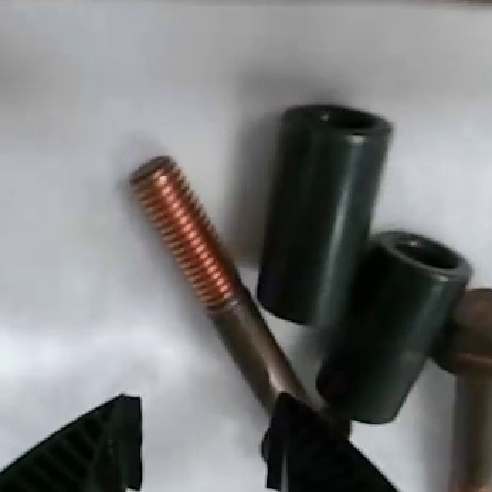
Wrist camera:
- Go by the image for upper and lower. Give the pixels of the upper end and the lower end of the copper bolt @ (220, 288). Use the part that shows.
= (149, 161) and (290, 413)
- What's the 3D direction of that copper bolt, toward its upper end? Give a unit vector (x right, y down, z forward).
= [-0.42, -0.81, -0.41]
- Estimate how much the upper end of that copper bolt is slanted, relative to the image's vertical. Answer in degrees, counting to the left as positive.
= 29
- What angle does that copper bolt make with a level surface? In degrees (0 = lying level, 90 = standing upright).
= 0°
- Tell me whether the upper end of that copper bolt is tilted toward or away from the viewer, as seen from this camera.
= toward
